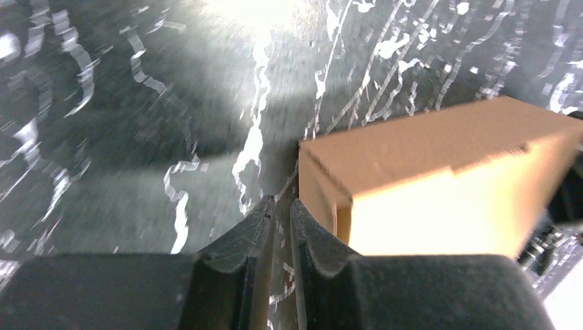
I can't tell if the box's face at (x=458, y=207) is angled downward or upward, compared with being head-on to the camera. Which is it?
downward
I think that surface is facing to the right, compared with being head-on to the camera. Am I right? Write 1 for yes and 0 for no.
1
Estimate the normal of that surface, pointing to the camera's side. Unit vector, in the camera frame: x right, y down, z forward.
[0.39, 0.46, -0.80]
